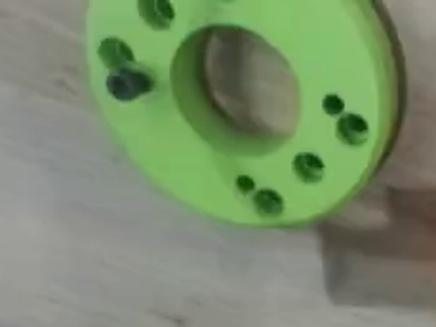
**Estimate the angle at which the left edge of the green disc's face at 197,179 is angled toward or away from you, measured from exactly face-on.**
away from me by 25°

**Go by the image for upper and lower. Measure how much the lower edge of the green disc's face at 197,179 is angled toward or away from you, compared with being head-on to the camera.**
away from me by 24°

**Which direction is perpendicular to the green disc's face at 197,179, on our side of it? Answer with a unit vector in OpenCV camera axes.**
[-0.37, 0.35, -0.86]

